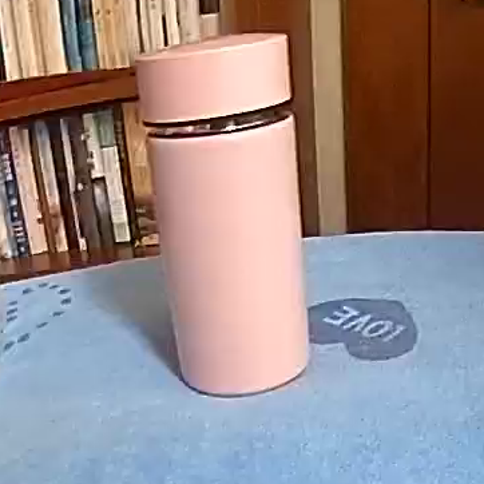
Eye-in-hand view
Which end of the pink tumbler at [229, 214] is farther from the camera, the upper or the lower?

lower

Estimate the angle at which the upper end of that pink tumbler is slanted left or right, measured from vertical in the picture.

left by 5°

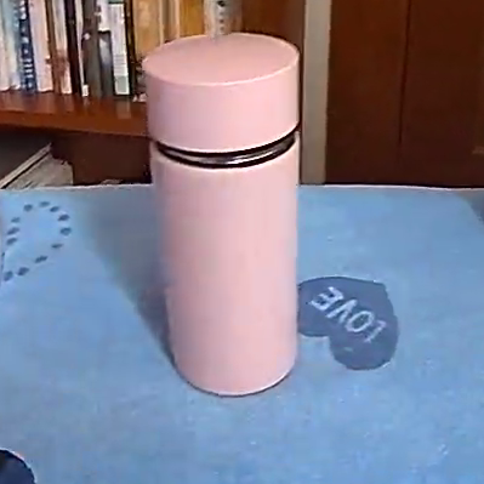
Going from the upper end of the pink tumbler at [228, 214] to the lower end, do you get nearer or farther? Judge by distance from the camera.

farther

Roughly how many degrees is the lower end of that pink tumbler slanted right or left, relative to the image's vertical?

right by 2°

